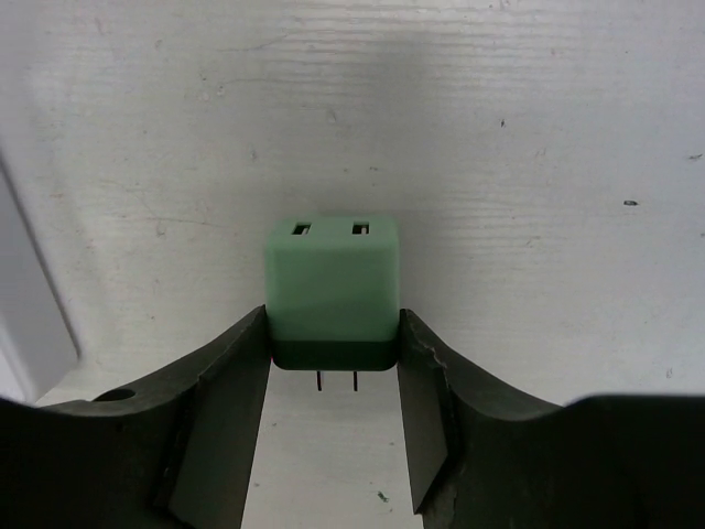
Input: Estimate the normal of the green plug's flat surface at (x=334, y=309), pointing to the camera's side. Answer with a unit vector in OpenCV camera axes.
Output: [-0.08, 0.28, -0.96]
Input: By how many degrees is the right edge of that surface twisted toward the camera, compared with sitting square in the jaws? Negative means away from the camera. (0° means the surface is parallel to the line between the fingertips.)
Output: 5
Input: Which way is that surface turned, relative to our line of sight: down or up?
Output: Down.
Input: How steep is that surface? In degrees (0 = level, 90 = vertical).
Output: 6 degrees.
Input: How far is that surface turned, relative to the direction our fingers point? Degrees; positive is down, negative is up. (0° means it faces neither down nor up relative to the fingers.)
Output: -33
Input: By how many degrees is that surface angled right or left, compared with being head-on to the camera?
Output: Left by 8 degrees.
